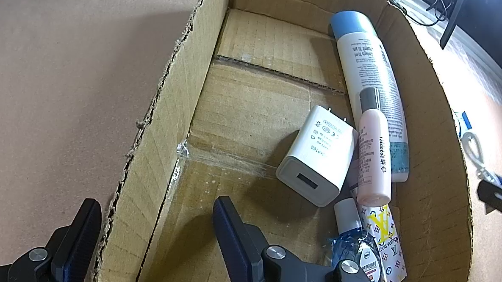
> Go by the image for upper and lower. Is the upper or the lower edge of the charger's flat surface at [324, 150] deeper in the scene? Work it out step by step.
Normal (right, down, forward): x=0.28, y=-0.55, z=-0.79
Result: Upper.
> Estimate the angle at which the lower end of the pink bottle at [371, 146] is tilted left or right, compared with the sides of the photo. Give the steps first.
Ends: lower [368, 206]; upper [368, 87]
Result: 0°.
